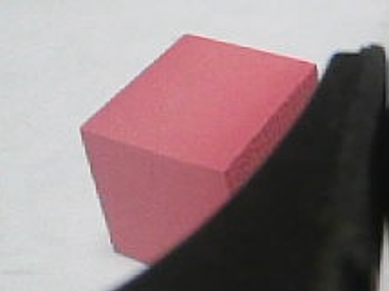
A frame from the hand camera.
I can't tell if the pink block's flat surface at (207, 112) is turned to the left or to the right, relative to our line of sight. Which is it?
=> Left
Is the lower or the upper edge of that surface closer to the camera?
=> Lower
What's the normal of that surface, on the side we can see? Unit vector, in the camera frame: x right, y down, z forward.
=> [-0.20, -0.74, -0.65]
